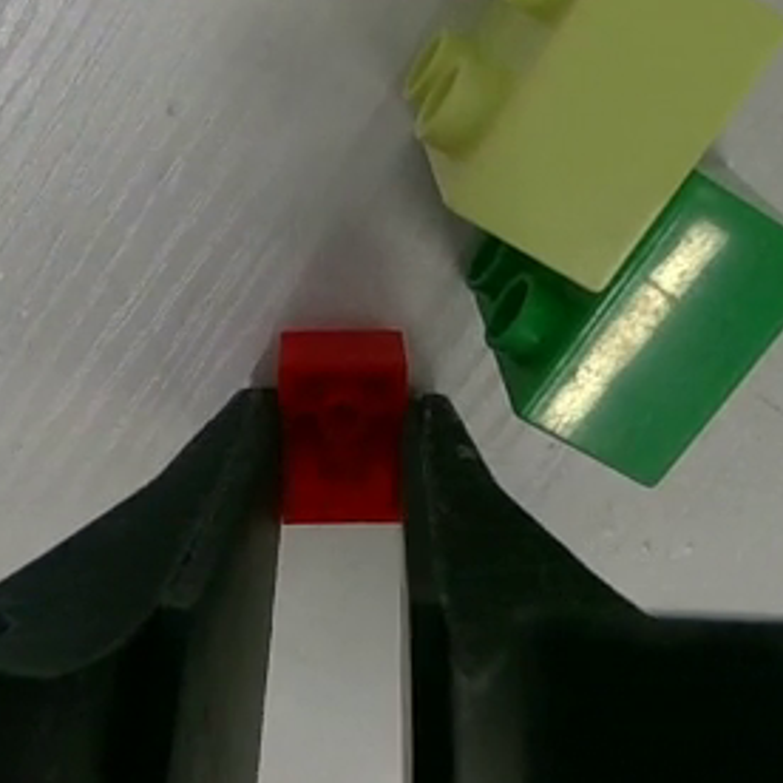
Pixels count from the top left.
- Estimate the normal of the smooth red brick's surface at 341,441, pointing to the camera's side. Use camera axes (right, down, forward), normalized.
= x=0.01, y=0.40, z=-0.92
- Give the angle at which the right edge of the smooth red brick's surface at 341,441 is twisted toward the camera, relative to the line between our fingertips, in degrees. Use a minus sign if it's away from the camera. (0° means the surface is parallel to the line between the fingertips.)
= 0
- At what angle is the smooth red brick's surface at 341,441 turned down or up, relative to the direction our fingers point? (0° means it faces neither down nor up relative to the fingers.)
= 32 degrees up
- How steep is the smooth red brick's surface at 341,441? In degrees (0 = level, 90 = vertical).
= 7 degrees
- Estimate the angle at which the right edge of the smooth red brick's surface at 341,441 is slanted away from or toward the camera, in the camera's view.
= 2 degrees toward
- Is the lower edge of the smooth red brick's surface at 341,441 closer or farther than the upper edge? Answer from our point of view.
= Farther
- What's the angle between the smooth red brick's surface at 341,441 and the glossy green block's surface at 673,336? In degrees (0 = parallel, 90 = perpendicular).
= 5 degrees
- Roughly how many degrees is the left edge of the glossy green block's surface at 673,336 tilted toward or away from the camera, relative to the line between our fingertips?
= 2 degrees toward
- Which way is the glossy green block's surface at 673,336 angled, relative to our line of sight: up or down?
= Down
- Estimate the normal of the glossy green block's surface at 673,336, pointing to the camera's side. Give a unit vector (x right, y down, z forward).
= x=0.05, y=0.47, z=-0.88
